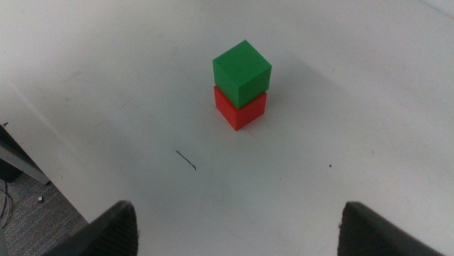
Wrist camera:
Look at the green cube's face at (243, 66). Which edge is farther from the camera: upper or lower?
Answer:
upper
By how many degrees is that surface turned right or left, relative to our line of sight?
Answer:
left by 1 degree
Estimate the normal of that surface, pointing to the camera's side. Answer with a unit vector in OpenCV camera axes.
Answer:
(-0.05, -0.44, -0.90)
